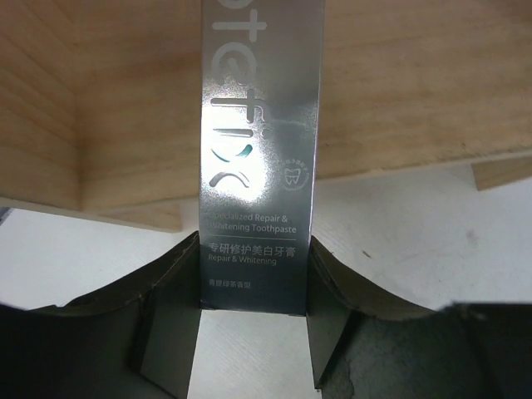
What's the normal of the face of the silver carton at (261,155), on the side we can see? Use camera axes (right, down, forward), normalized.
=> [-0.07, 0.12, -0.99]
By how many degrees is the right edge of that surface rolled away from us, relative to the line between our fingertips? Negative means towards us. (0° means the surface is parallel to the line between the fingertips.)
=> -4
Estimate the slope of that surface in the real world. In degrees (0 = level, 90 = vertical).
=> 16 degrees.
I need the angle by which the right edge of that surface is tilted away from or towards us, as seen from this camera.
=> Towards by 5 degrees.
